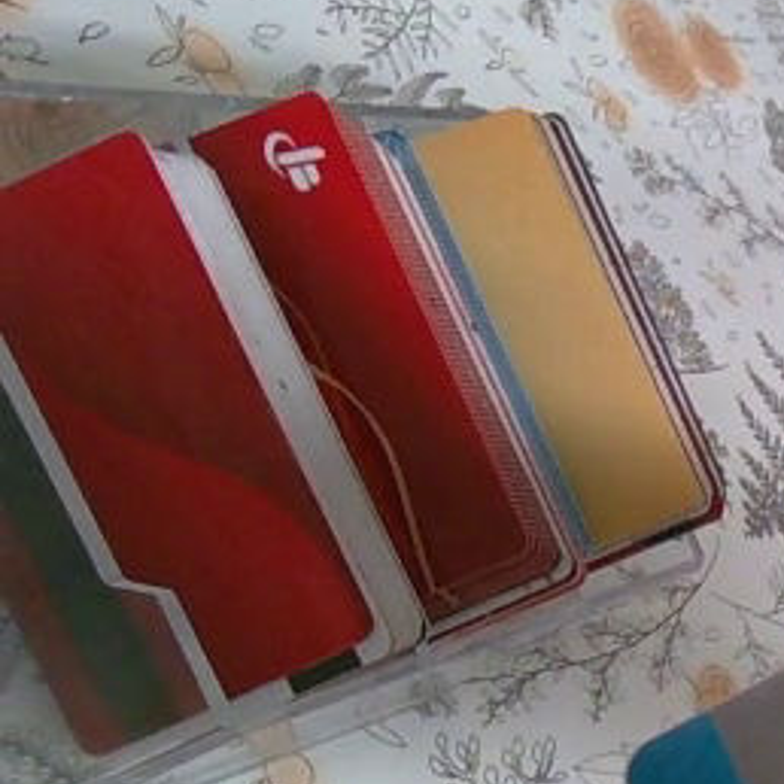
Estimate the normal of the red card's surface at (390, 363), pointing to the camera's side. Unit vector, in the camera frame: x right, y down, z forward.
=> (-0.34, -0.14, -0.93)
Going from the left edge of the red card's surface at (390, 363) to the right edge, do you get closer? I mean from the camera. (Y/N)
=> Y
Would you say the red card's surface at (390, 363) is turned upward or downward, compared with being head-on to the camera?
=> up
